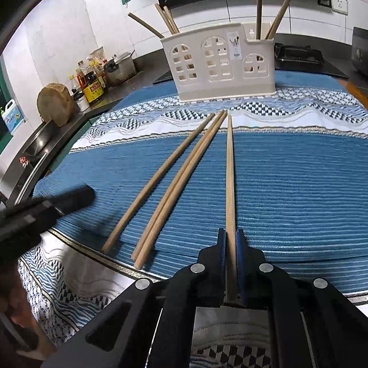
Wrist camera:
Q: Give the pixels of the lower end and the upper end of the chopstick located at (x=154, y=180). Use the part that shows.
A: (x=104, y=252) and (x=214, y=114)
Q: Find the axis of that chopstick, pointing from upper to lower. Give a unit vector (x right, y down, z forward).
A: [-0.55, 0.74, -0.39]
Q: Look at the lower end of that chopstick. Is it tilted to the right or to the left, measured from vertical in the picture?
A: to the left
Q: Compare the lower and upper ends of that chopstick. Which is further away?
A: the upper end
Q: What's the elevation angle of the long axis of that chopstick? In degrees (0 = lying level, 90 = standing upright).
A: 1°
